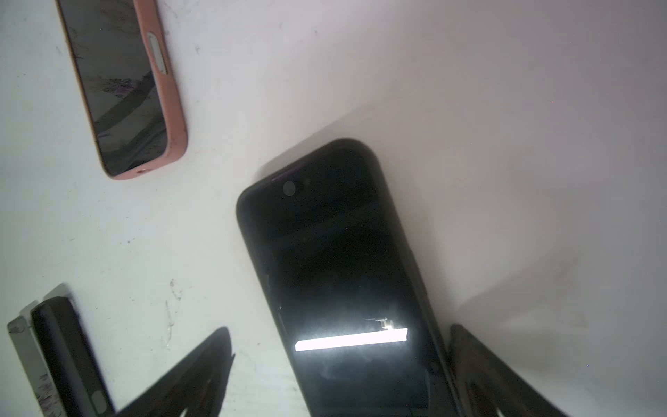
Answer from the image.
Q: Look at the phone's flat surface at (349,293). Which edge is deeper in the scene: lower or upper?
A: The lower edge
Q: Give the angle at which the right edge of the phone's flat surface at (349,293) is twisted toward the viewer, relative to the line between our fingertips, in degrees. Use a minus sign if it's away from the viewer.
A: 22
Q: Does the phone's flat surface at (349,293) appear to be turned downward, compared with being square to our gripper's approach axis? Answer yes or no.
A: No
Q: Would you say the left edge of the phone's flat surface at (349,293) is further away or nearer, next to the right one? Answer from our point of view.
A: Further away
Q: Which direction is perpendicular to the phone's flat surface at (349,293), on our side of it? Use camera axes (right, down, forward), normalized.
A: [-0.39, 0.18, -0.90]
